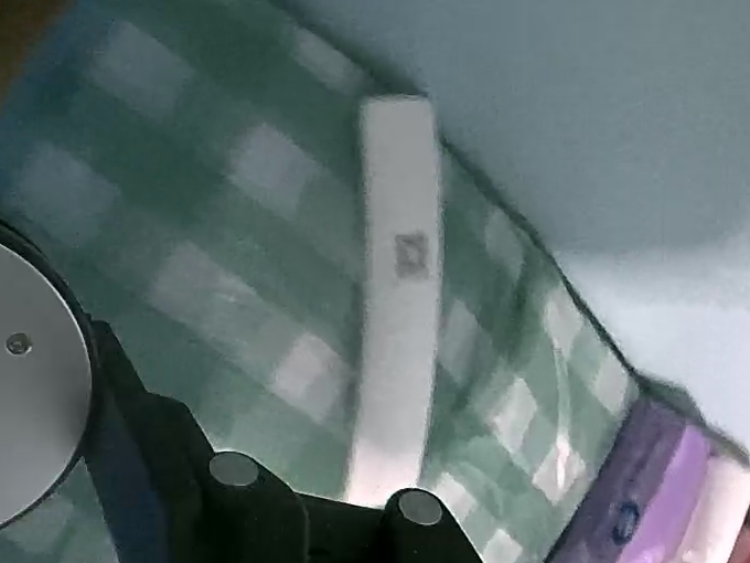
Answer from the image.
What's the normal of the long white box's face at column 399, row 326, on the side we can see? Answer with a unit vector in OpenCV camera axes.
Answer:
x=0.51, y=0.12, z=-0.85
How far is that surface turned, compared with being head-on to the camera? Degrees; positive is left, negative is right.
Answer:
-33
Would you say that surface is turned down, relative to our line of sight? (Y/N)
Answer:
Y
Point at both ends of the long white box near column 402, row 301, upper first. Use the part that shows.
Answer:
column 397, row 94 and column 376, row 507
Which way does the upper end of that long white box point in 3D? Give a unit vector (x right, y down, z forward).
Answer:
x=0.01, y=-0.99, z=-0.13
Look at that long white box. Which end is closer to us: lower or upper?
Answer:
upper
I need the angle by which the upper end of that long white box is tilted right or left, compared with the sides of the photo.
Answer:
right by 3°
